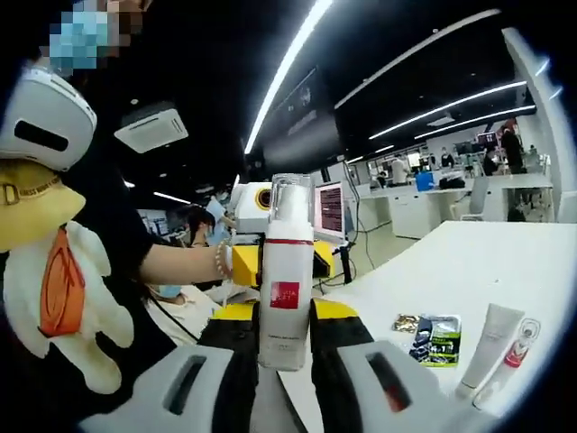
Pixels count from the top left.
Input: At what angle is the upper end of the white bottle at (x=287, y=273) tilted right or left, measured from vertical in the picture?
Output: right by 3 degrees
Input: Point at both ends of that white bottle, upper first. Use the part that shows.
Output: (x=292, y=174) and (x=281, y=370)
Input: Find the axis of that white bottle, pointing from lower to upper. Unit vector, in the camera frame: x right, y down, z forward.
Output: (0.05, -0.97, 0.26)
